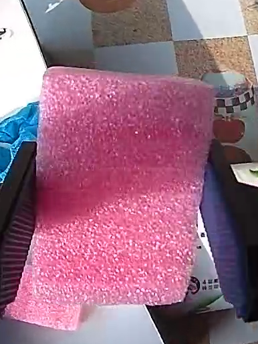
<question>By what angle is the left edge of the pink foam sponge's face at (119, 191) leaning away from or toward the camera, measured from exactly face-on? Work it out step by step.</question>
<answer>Normal (right, down, forward): [0.15, 0.28, -0.95]
Result: toward the camera by 8 degrees</answer>
